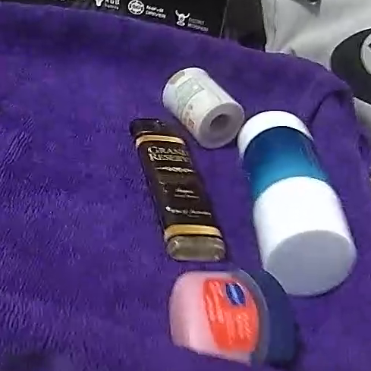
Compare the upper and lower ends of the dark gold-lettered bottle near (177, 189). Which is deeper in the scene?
upper
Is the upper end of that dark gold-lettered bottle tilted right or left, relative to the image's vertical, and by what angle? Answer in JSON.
{"direction": "left", "degrees": 18}
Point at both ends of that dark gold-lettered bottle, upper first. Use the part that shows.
(150, 114) and (199, 266)
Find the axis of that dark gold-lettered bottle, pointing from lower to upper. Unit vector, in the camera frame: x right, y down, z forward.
x=-0.22, y=-0.67, z=0.71
